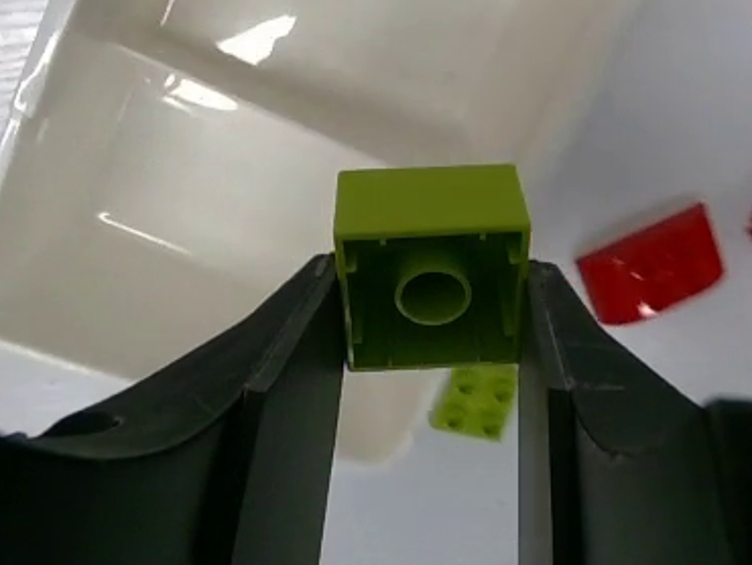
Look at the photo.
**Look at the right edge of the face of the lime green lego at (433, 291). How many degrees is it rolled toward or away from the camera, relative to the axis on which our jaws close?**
5 degrees away

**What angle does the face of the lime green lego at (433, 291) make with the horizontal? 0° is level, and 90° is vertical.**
18 degrees

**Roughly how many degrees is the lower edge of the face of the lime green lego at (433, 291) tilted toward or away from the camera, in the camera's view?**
38 degrees away

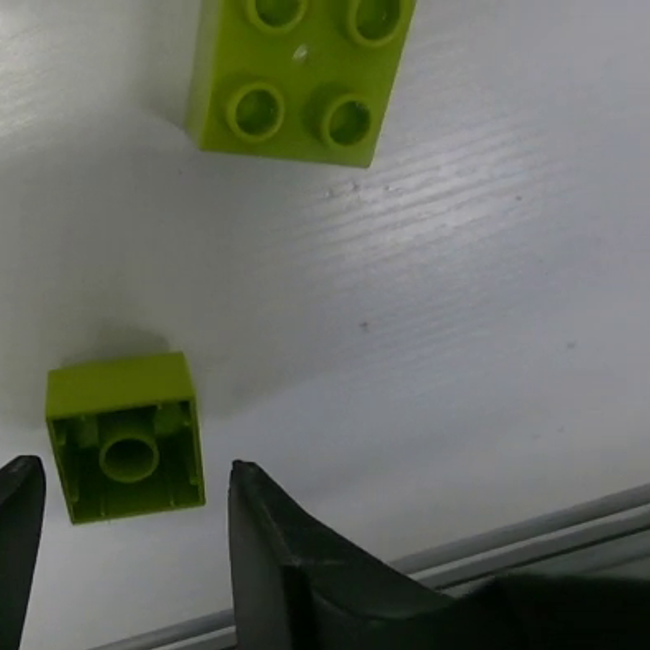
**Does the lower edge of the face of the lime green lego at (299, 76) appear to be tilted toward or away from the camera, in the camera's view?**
away

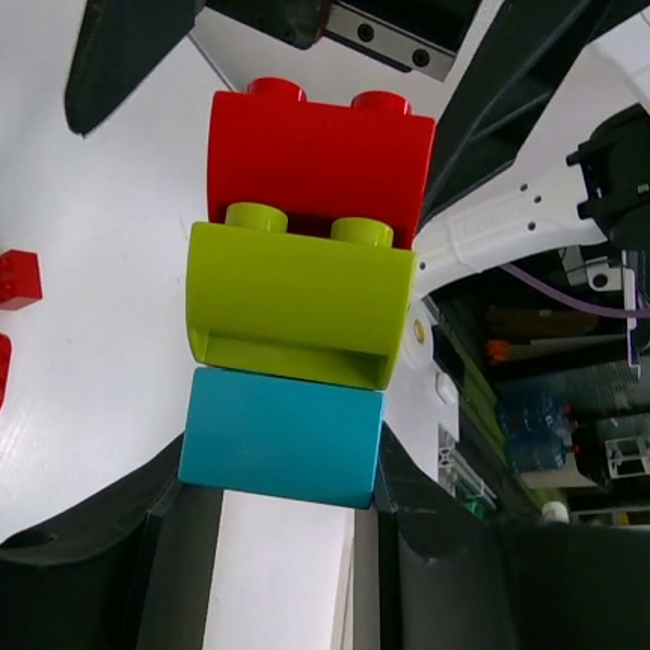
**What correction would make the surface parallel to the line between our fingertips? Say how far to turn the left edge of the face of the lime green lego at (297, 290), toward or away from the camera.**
turn it 5 degrees toward the camera

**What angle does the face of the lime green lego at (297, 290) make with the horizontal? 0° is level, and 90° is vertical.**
69 degrees

